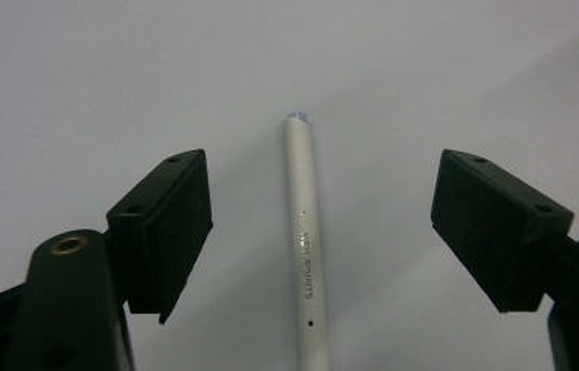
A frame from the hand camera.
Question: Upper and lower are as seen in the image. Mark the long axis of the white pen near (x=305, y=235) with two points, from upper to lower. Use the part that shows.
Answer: (x=295, y=113) and (x=317, y=370)

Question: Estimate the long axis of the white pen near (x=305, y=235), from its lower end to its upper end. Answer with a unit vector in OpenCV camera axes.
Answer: (-0.07, -0.96, 0.26)

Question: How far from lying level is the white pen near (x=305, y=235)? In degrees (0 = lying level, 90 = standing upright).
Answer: 2°

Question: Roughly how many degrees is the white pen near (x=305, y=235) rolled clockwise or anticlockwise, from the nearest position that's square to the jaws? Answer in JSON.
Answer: {"direction": "anticlockwise", "degrees": 6}

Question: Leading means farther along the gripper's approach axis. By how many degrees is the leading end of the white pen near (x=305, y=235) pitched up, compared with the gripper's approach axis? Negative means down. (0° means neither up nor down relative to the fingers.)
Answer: 58

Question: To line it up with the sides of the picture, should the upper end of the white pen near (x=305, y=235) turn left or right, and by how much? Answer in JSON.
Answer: {"turn": "right", "degrees": 5}

